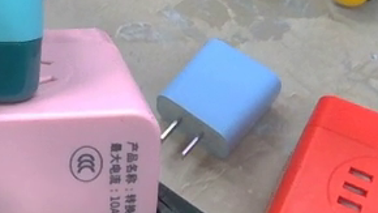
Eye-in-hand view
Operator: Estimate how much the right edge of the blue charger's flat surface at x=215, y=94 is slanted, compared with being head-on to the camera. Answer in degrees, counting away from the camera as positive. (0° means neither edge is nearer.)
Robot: 6
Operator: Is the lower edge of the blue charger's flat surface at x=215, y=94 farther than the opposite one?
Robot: nope
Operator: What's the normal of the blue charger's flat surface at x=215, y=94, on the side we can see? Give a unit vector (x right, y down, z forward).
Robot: (0.06, -0.46, -0.89)
